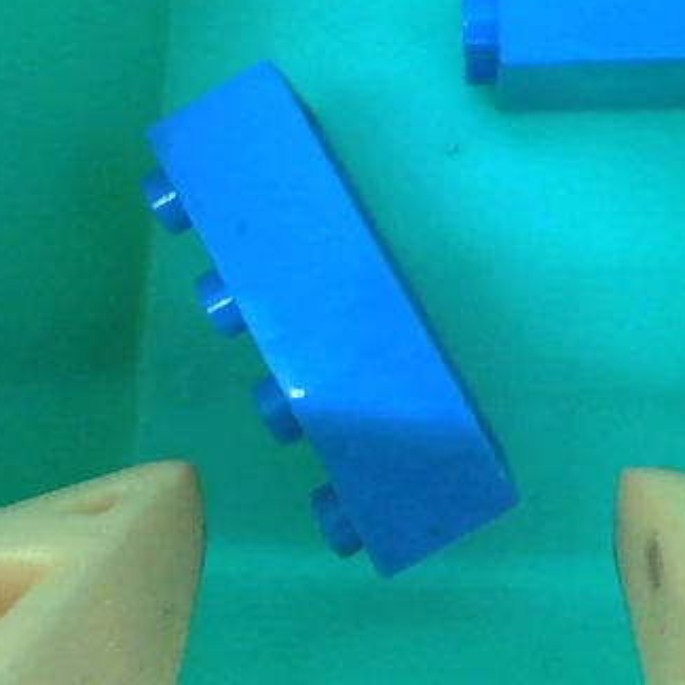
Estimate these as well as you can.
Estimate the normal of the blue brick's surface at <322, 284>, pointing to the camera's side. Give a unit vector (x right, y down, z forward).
x=-0.15, y=0.02, z=-0.99

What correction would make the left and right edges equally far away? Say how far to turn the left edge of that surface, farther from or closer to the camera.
turn it closer to the camera by 10 degrees

